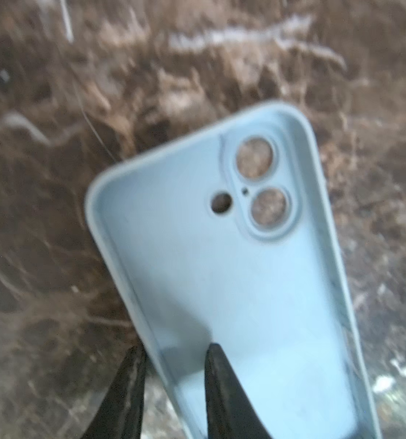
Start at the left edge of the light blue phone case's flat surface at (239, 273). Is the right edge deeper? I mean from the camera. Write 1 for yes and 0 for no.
1

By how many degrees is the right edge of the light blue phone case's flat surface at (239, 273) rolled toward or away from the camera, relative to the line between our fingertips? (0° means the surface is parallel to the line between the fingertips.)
Away by 3 deg

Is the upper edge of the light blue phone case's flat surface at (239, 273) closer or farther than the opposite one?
Closer

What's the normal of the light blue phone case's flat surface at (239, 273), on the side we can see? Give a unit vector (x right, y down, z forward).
[0.18, 0.18, -0.97]

